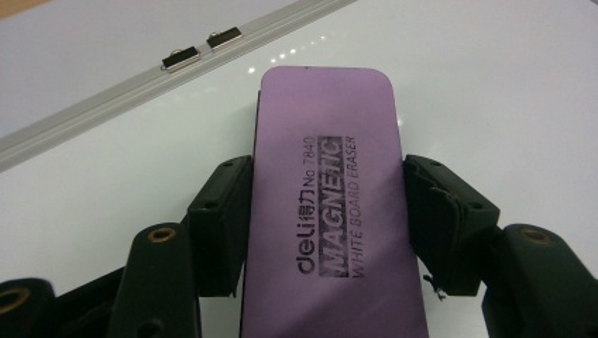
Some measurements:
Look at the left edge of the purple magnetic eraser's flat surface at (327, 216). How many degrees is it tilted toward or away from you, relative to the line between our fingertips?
toward by 2 degrees
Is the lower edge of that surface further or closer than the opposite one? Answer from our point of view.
closer
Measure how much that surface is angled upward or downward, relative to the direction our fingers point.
up by 42 degrees
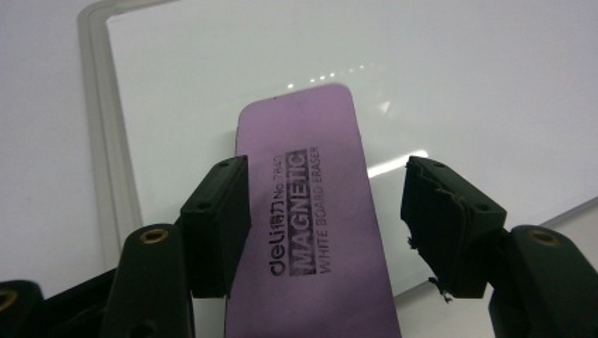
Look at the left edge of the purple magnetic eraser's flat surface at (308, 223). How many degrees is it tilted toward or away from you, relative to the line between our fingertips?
away by 7 degrees
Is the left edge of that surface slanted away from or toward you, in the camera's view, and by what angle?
away by 6 degrees
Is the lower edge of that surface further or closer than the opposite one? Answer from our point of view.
closer
